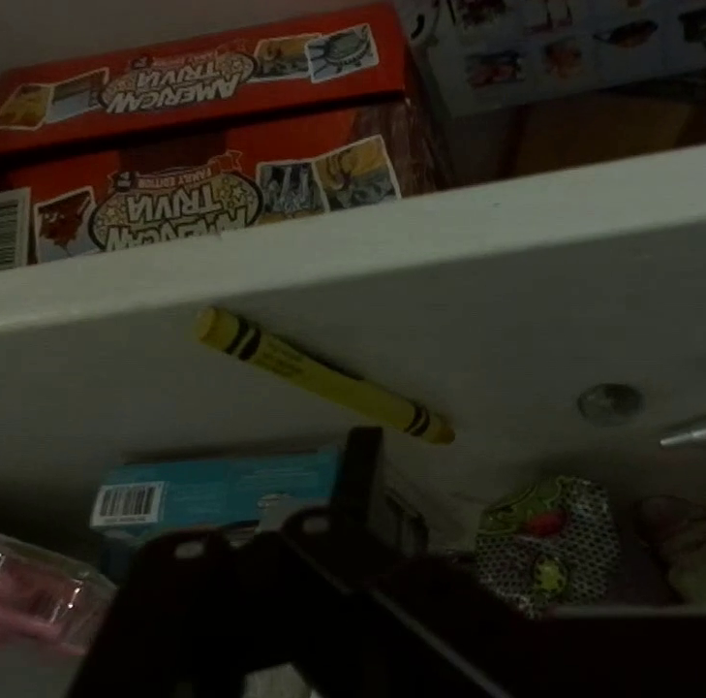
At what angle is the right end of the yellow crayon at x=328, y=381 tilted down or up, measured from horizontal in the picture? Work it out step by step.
Ends: right x=453, y=440; left x=197, y=319
Result: down by 25 degrees

